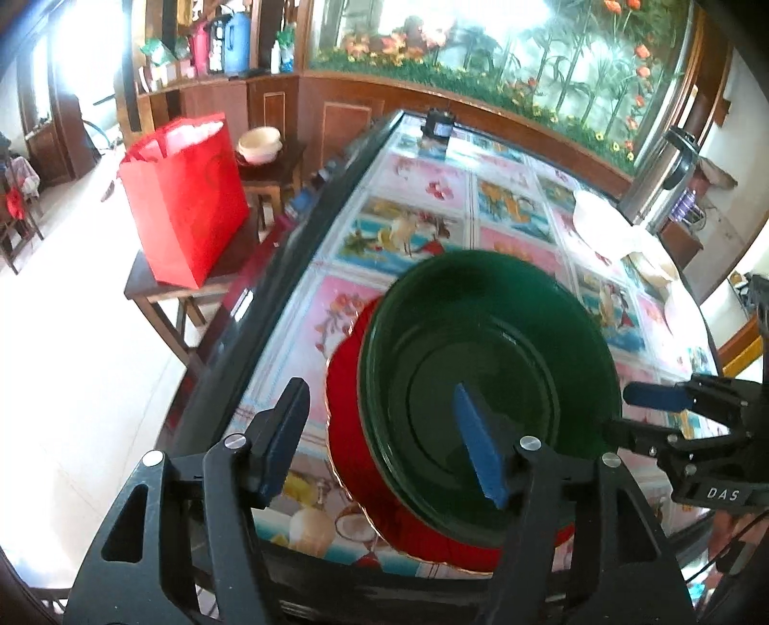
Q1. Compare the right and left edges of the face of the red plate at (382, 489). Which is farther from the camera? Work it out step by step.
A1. Normal (right, down, forward): [0.19, -0.62, -0.76]
Result: Right

